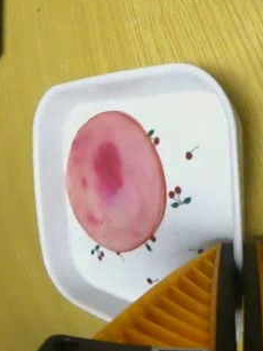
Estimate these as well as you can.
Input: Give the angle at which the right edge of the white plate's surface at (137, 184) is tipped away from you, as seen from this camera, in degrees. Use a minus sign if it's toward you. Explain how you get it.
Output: Normal (right, down, forward): x=-0.67, y=0.11, z=-0.73
Result: -42
